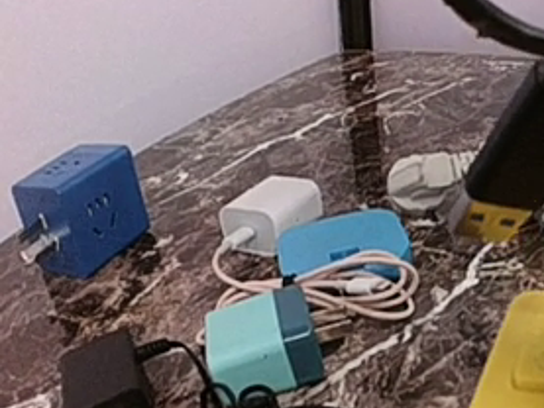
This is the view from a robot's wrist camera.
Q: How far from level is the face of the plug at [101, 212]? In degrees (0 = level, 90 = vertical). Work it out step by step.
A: Normal (right, down, forward): (0.75, 0.11, -0.65)
Up: (-0.21, -0.90, -0.39)
Result: 90 degrees
